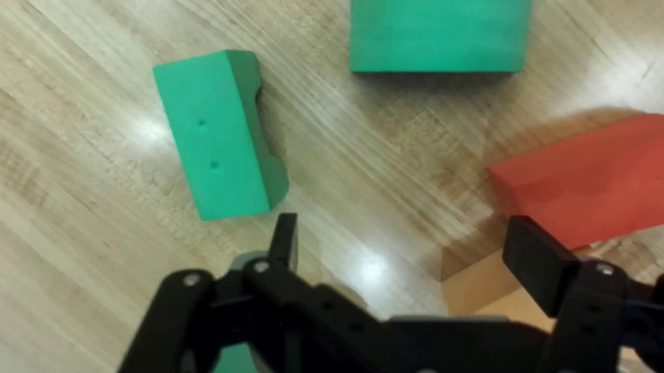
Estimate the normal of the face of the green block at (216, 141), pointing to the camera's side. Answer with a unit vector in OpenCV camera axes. (-0.15, 0.28, -0.95)
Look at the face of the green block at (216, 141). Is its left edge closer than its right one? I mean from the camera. nope
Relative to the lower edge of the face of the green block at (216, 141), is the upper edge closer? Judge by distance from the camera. yep
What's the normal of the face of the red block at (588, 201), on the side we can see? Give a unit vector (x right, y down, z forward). (-0.16, 0.24, -0.96)
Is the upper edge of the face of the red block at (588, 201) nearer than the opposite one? yep
